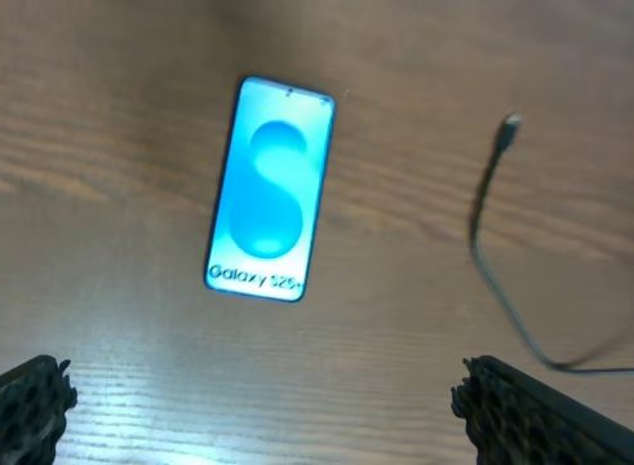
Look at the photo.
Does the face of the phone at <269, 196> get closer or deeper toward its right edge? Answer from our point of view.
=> deeper
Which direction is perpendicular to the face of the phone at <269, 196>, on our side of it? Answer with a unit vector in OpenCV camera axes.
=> x=0.33, y=-0.03, z=-0.94
